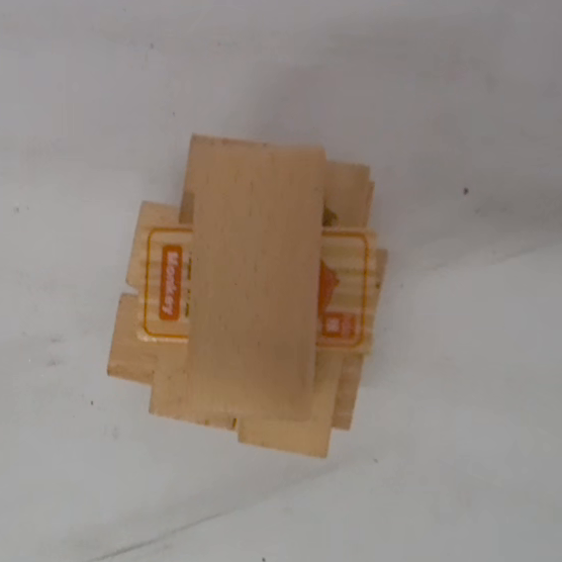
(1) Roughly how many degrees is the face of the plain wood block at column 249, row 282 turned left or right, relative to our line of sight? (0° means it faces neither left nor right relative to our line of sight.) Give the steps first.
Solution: Normal (right, down, forward): (-0.01, -0.08, -1.00)
Result: 3 deg left
